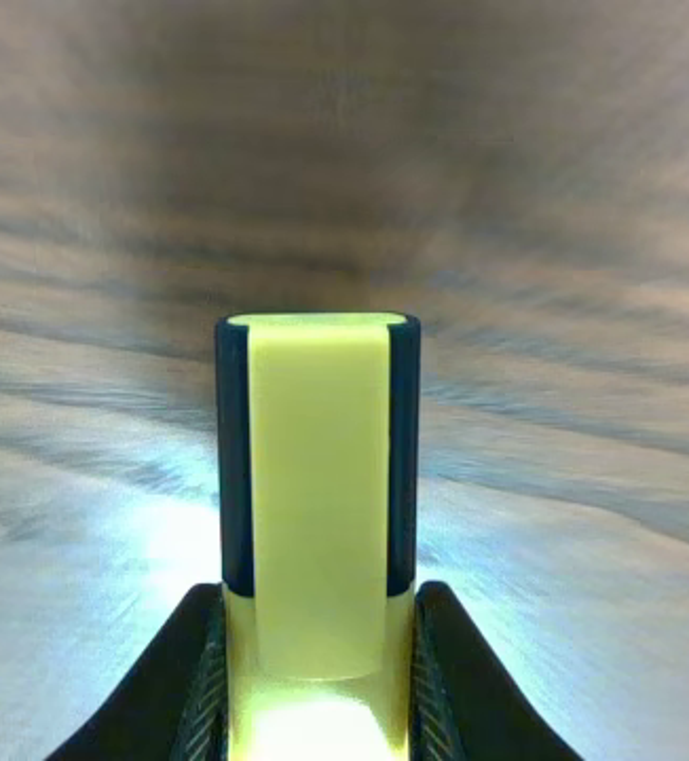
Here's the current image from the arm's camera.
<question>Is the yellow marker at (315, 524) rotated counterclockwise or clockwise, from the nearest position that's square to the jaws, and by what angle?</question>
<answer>counterclockwise by 1 degree</answer>
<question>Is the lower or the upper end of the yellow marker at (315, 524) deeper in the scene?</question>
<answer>the lower end</answer>
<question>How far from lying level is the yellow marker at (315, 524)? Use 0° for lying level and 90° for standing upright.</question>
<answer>3 degrees</answer>
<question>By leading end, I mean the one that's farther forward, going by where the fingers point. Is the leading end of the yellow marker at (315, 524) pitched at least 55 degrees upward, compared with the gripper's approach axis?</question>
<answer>yes</answer>
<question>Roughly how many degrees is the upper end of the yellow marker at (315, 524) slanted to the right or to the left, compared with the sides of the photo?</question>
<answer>0 degrees</answer>
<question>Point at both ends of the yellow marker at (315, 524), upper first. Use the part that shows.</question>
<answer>(315, 314) and (315, 760)</answer>
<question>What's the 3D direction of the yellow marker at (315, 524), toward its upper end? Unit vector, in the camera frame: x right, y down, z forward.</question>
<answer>x=0.01, y=-0.99, z=-0.15</answer>
